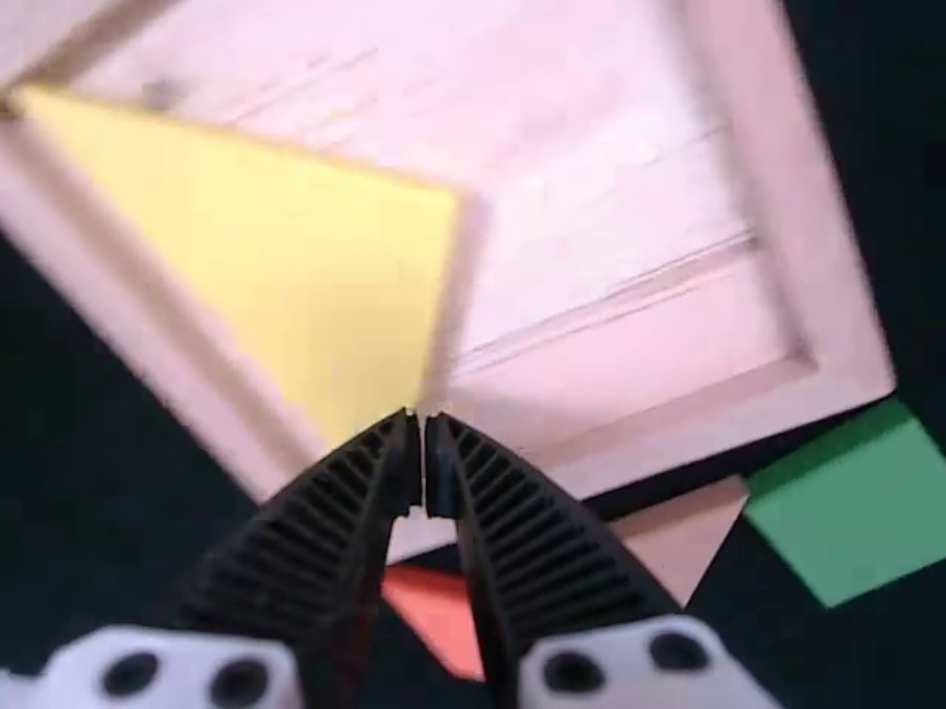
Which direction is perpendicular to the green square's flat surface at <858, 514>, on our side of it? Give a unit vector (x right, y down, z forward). (-0.01, 0.45, -0.89)
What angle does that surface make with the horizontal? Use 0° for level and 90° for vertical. 4 degrees
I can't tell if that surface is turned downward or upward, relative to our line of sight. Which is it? downward
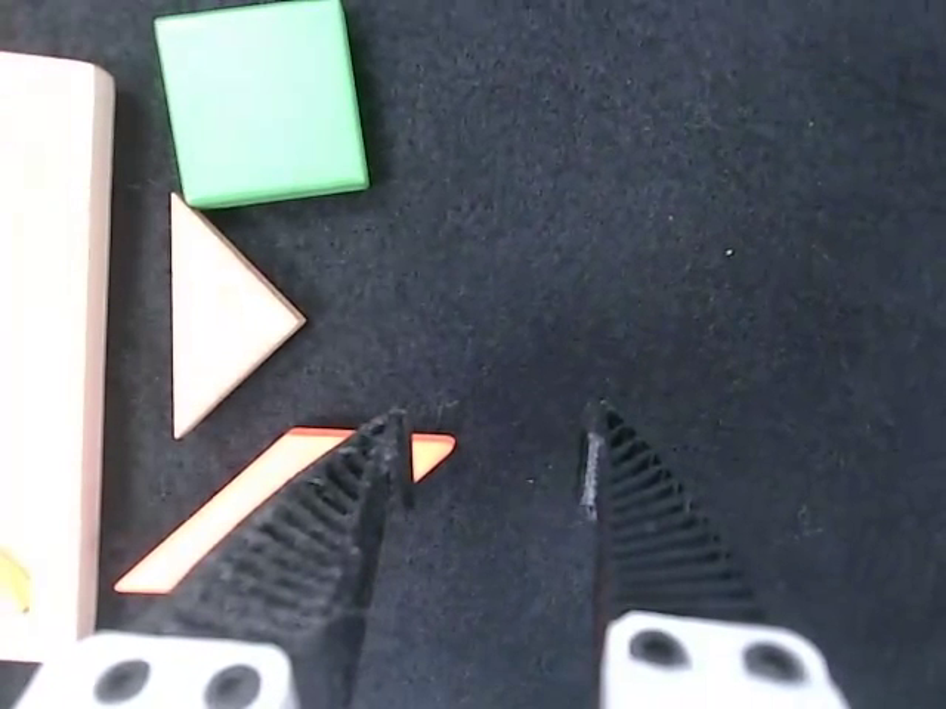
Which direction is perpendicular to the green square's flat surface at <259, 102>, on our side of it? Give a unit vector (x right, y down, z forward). (0.06, 0.11, -0.99)
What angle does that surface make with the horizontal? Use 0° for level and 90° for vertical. 2 degrees
